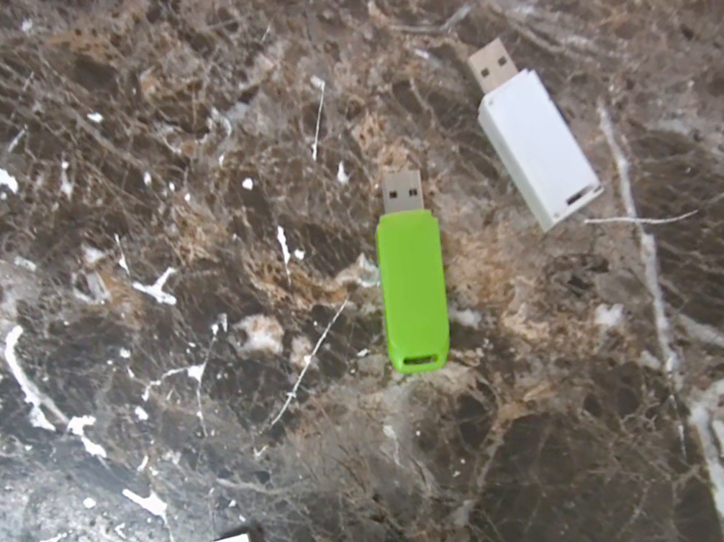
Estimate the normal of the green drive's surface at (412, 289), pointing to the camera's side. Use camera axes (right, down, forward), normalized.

(0.04, -0.29, -0.96)

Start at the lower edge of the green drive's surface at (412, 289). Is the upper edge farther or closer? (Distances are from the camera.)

farther

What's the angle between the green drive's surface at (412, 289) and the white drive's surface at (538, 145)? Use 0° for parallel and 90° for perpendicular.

0 degrees

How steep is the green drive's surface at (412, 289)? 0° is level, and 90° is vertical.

1 degree

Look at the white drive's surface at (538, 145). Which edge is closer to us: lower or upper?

lower

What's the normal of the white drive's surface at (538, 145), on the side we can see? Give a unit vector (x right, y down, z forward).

(0.03, -0.29, -0.96)

